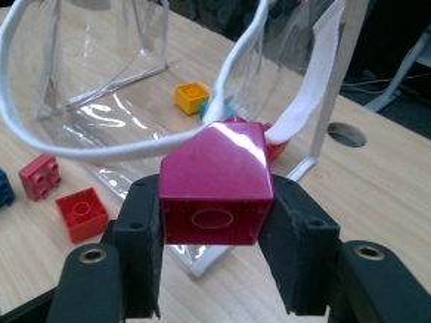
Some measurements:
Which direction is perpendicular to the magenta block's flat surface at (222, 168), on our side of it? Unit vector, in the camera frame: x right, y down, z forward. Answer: [0.07, -0.55, -0.83]
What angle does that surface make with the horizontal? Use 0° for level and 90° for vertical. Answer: 15°
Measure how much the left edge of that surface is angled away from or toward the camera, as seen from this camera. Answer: Toward by 6°
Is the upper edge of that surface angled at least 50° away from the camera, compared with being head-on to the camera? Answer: No
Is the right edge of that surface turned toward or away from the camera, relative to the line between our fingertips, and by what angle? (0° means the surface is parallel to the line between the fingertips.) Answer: Toward by 1°
